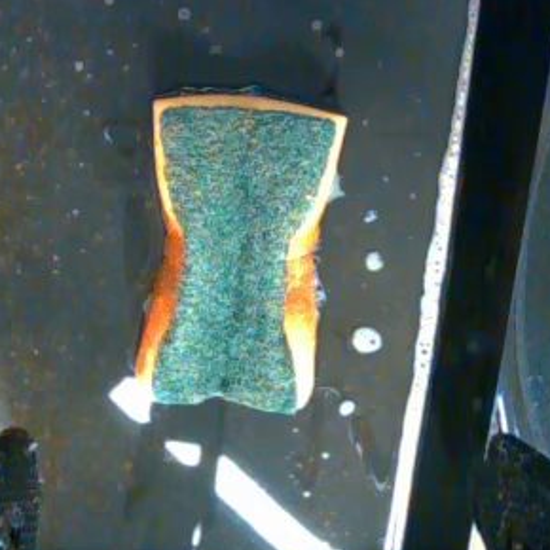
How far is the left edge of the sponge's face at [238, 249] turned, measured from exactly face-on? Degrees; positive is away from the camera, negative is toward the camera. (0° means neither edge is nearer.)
0
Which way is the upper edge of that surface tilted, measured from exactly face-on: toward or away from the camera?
Toward the camera.
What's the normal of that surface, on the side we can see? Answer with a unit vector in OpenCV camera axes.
(0.07, 0.24, -0.97)
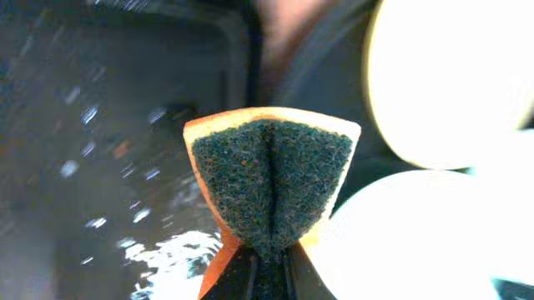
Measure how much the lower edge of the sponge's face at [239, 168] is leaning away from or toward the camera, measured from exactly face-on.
Away from the camera by 4°.
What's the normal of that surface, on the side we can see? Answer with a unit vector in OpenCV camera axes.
(0.05, 0.01, -1.00)
